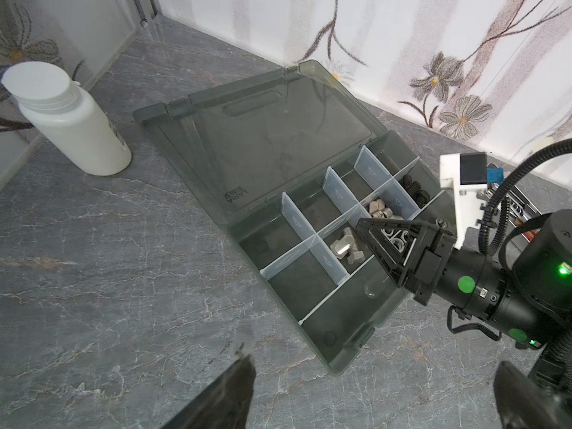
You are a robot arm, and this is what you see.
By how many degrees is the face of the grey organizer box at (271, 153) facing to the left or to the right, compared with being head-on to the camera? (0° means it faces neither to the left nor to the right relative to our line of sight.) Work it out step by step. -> Normal (right, down, forward): (0.08, -0.42, -0.90)
Result: 4° to the right.
